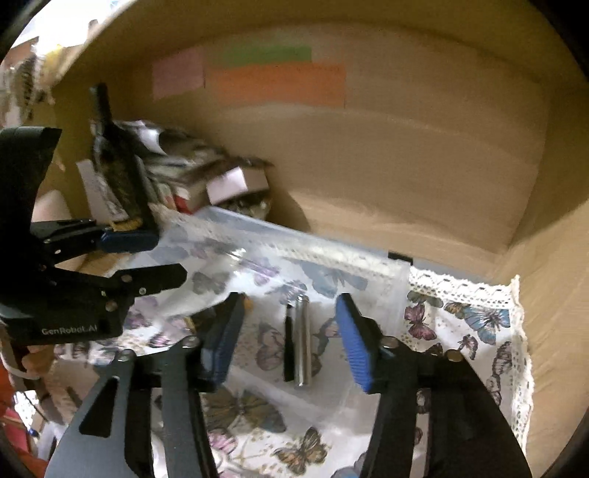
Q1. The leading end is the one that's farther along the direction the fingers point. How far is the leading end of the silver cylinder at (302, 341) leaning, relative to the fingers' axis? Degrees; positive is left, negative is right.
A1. 0

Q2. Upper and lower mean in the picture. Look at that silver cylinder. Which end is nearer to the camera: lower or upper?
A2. Lower.

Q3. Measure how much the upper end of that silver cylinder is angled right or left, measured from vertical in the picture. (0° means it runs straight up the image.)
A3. Left by 2 deg.

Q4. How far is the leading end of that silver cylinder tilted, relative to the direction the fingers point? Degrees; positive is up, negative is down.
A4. 21

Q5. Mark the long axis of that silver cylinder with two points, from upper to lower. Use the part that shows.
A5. (300, 295) and (303, 386)

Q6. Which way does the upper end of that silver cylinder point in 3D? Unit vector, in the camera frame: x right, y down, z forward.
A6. (-0.02, -0.57, 0.82)

